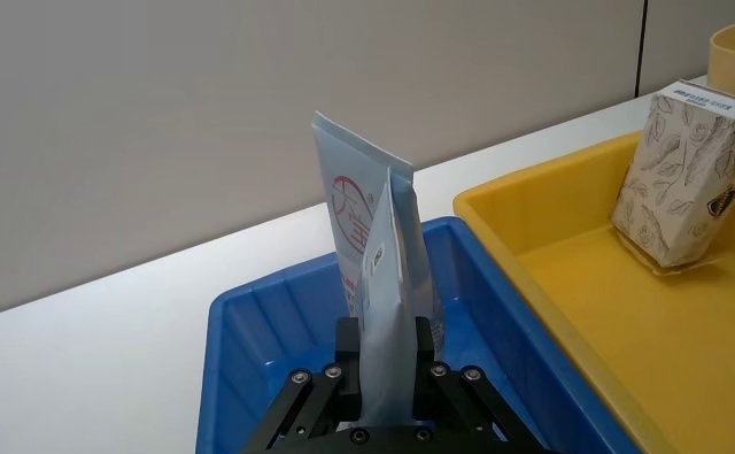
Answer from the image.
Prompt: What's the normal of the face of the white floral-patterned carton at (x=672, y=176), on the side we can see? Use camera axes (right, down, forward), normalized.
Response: x=-0.97, y=0.17, z=-0.16

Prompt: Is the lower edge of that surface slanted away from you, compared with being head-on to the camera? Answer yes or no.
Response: Yes

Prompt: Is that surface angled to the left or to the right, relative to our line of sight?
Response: To the left

